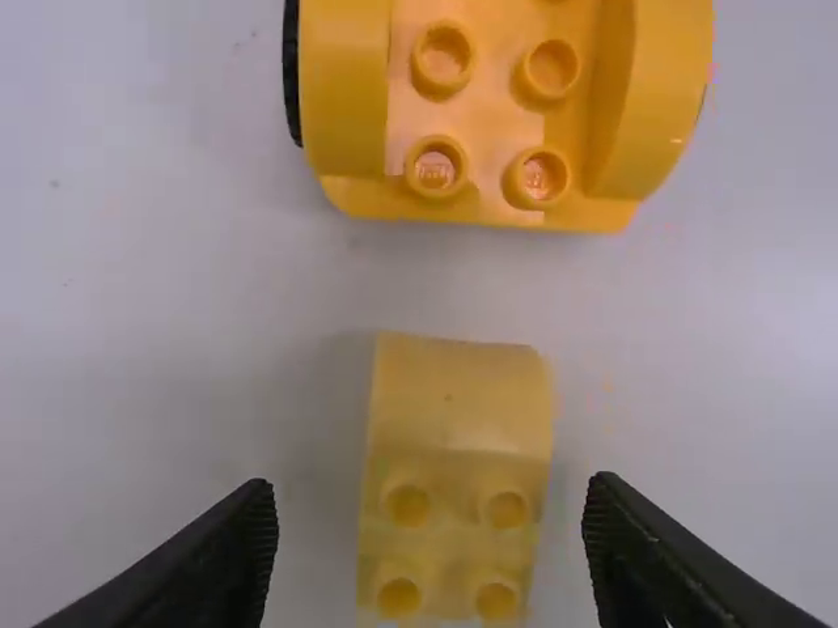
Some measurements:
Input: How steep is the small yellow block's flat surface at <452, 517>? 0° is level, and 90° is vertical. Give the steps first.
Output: Normal (right, down, forward): [0.04, 0.09, -1.00]
Up: [0.07, 0.14, -0.99]
Result: 4°.
